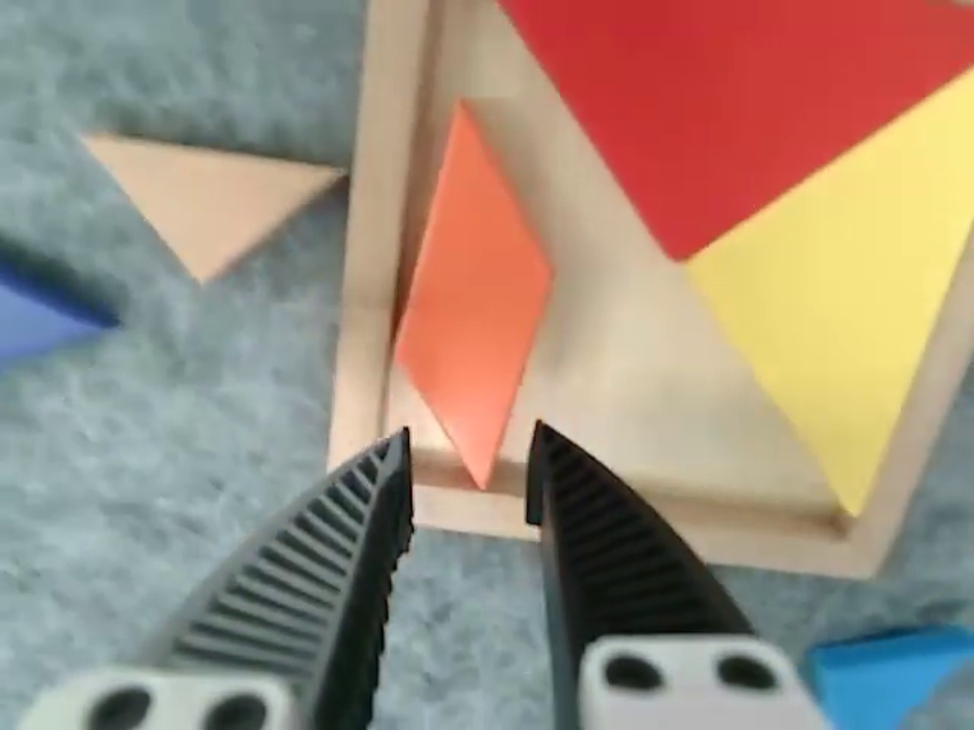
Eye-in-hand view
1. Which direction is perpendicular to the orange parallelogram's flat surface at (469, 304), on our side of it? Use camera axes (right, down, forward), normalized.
(-0.13, 0.24, -0.96)
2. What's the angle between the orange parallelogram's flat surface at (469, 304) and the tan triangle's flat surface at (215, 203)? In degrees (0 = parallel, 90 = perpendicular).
7°.
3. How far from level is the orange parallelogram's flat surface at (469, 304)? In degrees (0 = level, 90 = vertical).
9°.
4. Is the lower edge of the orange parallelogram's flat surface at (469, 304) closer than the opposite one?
No.
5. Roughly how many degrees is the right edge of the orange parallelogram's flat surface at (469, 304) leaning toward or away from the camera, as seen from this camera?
9° toward.
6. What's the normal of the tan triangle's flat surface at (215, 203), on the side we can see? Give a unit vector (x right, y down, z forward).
(-0.02, 0.28, -0.96)
